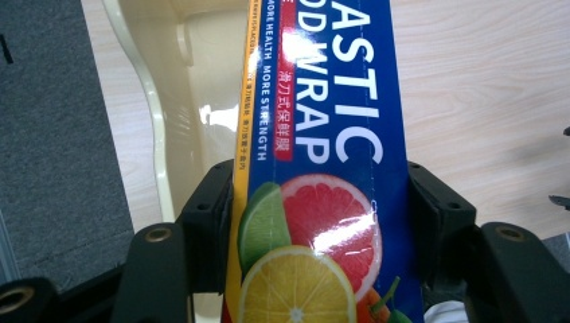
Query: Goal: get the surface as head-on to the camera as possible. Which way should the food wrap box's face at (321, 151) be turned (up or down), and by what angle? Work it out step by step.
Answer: Normal (right, down, forward): [0.10, -0.31, -0.94]
Result: turn it 21° down
